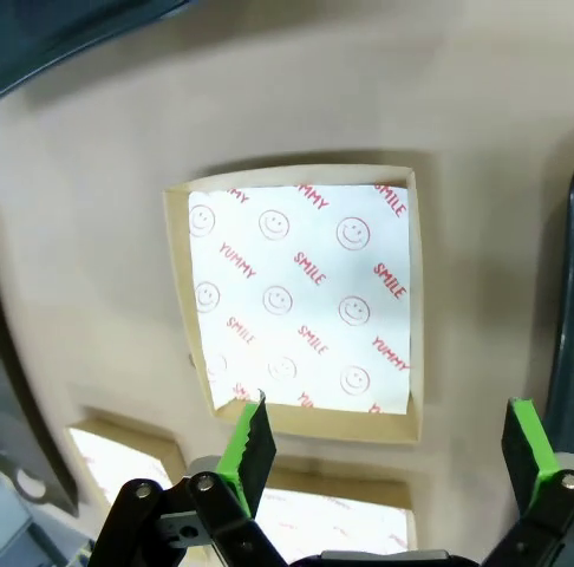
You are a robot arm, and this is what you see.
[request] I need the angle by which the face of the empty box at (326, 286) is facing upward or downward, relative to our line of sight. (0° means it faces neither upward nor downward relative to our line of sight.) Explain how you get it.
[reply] Normal (right, down, forward): (-0.38, 0.33, -0.86)
Result: 20° down
